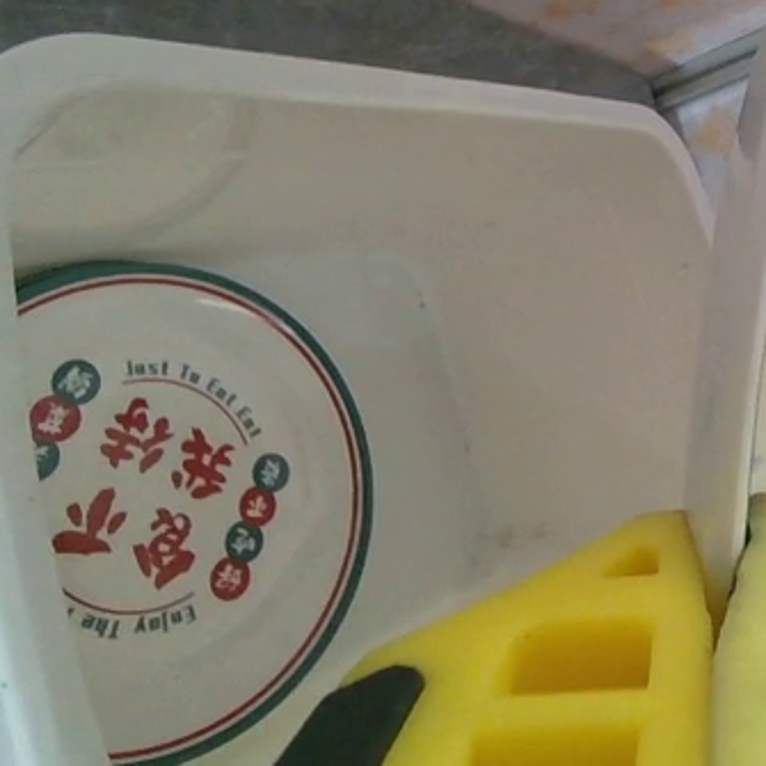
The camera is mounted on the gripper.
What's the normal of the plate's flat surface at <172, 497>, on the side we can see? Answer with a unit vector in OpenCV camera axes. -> (0.63, -0.20, -0.75)
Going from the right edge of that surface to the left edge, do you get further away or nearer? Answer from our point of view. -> Nearer
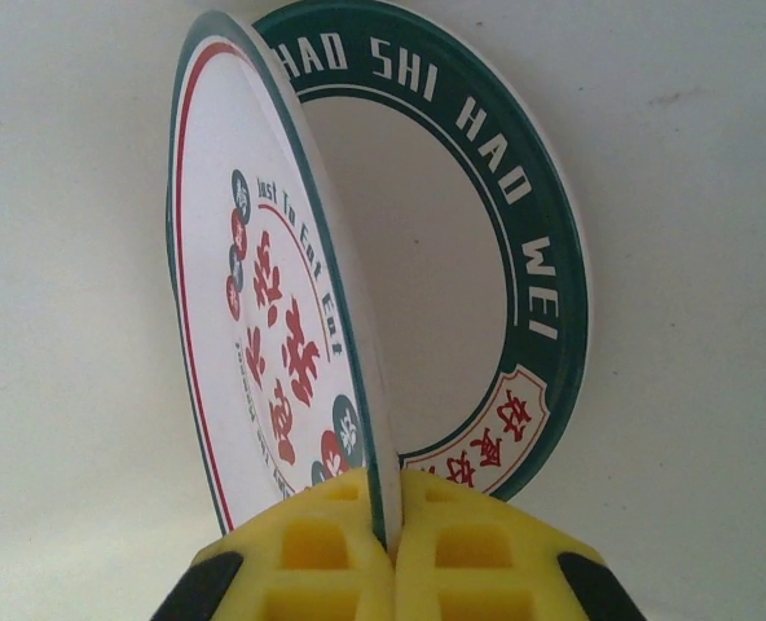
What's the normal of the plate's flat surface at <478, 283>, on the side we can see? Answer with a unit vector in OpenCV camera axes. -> (-0.60, 0.24, -0.76)
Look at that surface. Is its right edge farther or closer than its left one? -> Closer
